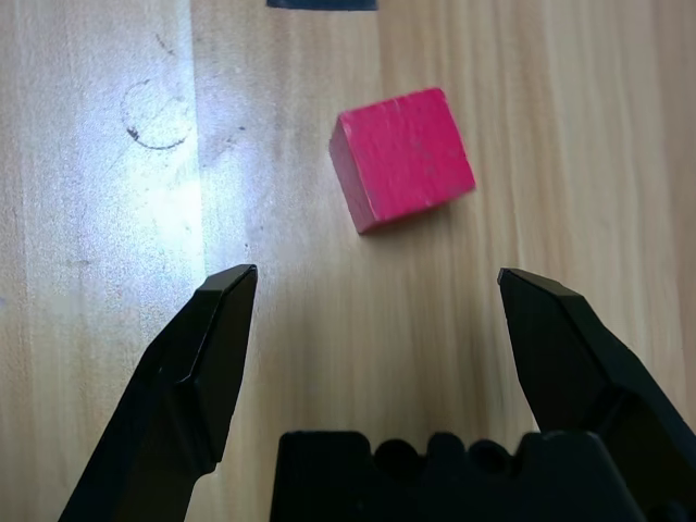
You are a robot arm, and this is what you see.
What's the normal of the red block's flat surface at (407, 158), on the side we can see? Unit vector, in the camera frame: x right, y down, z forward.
x=0.12, y=-0.07, z=-0.99

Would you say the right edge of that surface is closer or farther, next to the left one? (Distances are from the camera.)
Farther

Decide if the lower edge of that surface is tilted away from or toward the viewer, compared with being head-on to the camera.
Toward

